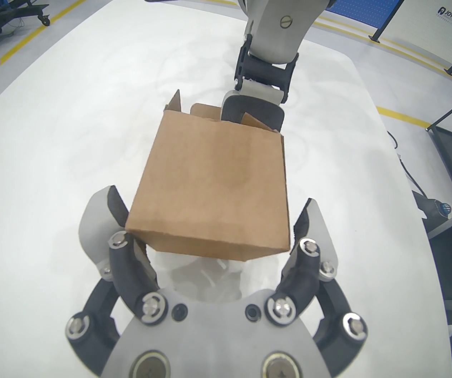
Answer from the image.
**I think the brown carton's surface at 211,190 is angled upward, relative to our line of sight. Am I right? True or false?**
True

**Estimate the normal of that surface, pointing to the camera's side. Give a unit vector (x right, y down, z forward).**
(0.15, -0.50, -0.85)

